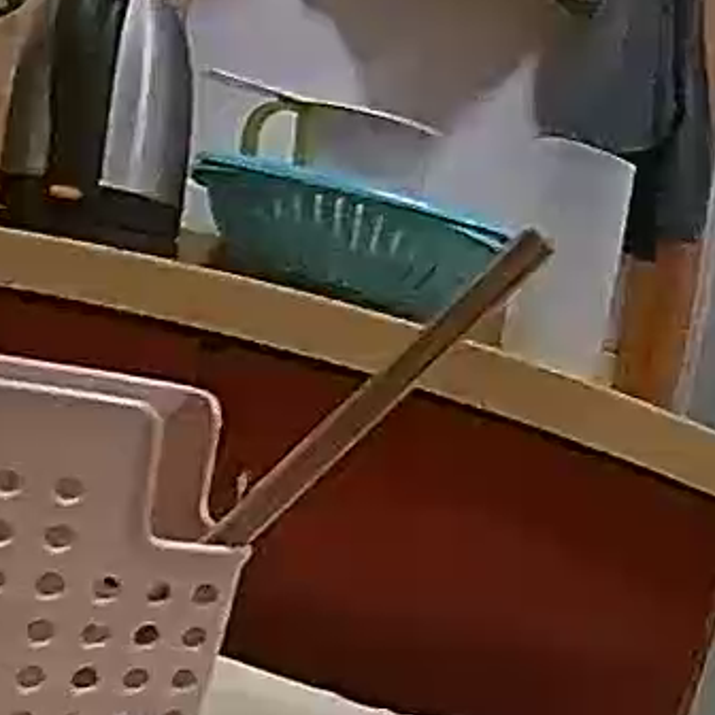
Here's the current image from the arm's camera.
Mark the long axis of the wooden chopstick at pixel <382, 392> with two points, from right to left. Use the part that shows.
<542, 238> and <217, 548>
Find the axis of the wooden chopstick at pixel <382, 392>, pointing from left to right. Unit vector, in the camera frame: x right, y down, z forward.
[0.70, -0.68, -0.19]
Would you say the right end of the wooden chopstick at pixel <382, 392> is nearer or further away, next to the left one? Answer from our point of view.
Nearer.
